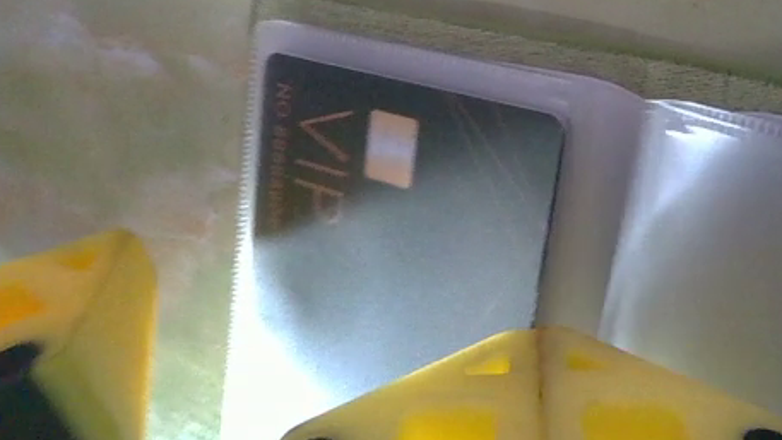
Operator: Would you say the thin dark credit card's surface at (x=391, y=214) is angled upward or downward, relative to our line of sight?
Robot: downward
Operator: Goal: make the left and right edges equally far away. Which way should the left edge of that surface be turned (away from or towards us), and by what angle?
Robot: turn it 34° towards us
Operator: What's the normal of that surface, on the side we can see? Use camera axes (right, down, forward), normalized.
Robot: [-0.53, 0.32, -0.78]
